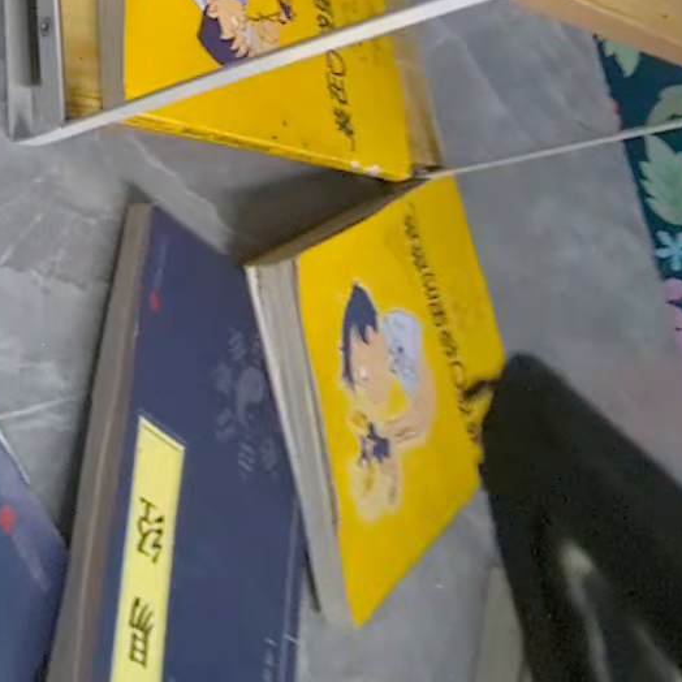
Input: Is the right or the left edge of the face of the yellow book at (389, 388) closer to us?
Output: The left edge
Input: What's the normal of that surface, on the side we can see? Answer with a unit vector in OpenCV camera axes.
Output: x=0.87, y=0.01, z=-0.49
